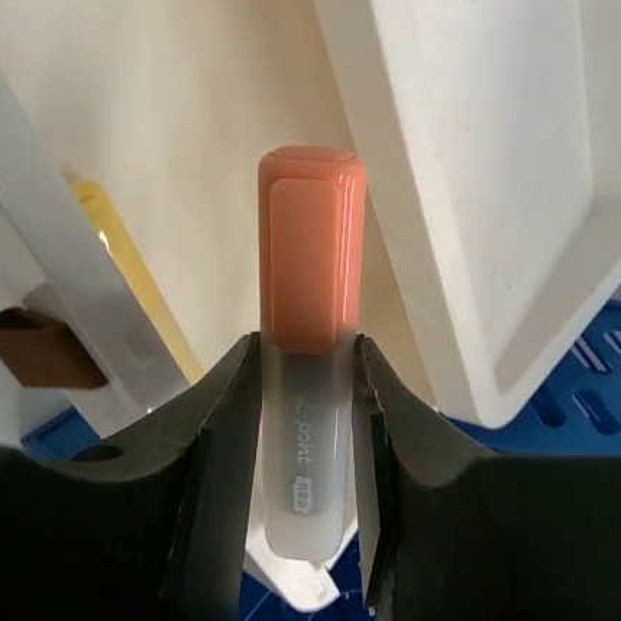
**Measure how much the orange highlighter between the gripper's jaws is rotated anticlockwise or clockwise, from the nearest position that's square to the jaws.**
clockwise by 2 degrees

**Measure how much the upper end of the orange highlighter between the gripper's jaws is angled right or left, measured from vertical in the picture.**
right by 1 degree

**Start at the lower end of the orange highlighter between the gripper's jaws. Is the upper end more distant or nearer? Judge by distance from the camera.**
nearer

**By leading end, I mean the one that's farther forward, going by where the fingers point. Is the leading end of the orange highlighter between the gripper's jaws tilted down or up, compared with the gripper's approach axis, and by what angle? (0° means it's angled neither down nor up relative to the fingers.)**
up by 65 degrees

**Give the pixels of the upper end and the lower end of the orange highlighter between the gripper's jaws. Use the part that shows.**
(308, 147) and (302, 560)

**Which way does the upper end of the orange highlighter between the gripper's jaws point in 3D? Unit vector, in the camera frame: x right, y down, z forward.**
(0.02, -0.88, -0.48)

